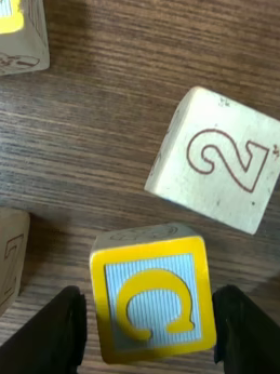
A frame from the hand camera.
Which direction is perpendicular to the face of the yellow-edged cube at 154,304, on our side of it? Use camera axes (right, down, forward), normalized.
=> x=0.00, y=0.00, z=-1.00
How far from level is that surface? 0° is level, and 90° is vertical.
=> 2°
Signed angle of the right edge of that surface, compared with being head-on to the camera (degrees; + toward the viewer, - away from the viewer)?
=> -3
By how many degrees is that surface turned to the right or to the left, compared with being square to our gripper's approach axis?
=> Right by 3°
